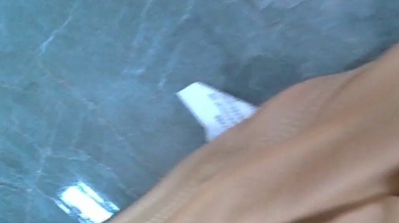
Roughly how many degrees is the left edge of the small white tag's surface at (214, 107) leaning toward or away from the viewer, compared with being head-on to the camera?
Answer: 7 degrees away from the viewer
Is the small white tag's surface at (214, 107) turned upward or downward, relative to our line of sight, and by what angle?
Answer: 4 degrees downward
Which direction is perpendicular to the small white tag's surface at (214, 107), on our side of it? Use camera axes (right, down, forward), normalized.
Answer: x=-0.16, y=0.08, z=-0.98
